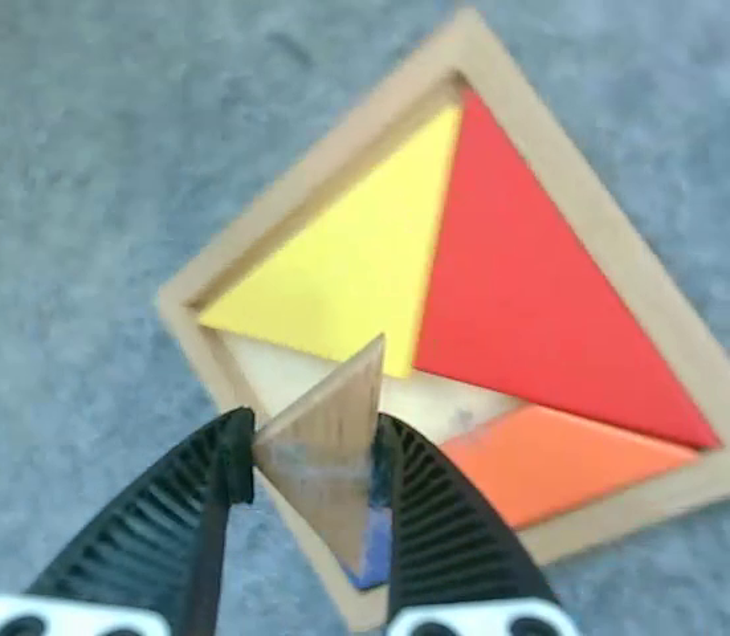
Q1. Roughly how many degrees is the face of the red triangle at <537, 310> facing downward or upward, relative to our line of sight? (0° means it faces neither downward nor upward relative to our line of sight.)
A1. 7 degrees down

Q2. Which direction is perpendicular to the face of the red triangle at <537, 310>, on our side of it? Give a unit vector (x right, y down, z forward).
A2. x=-0.39, y=0.13, z=-0.91

